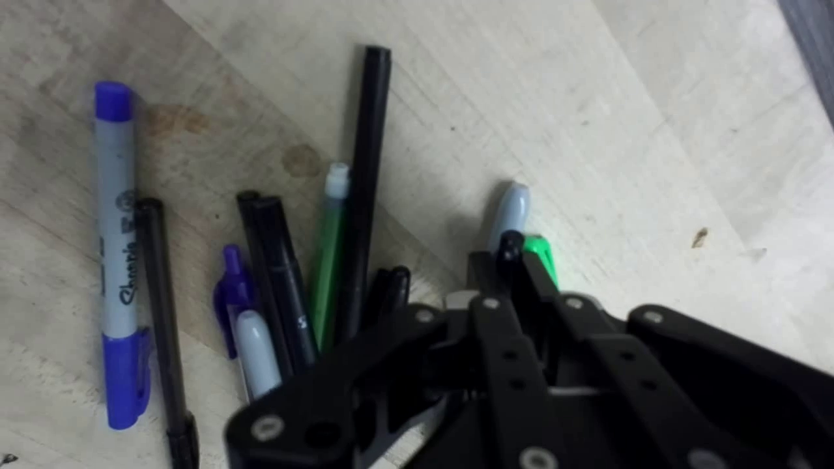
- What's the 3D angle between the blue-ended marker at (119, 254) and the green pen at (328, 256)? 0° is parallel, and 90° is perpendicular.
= 3°
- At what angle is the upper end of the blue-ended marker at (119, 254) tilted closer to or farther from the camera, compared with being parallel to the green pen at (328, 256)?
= 1° closer to the camera
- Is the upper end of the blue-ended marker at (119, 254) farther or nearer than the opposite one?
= nearer
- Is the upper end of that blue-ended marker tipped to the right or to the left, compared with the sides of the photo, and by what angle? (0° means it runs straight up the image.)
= 3° to the left
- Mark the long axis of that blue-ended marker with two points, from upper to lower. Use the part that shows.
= (109, 81) and (129, 427)
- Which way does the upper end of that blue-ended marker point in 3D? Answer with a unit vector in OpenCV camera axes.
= x=0.22, y=-0.87, z=-0.43
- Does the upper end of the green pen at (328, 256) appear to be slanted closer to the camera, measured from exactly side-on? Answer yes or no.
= yes
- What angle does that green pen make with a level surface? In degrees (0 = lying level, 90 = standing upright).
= 0°
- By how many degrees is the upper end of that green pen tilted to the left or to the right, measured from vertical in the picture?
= 6° to the right
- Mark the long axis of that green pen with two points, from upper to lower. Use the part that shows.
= (337, 162) and (318, 352)
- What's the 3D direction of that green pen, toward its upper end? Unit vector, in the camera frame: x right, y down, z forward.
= x=0.17, y=-0.88, z=-0.45
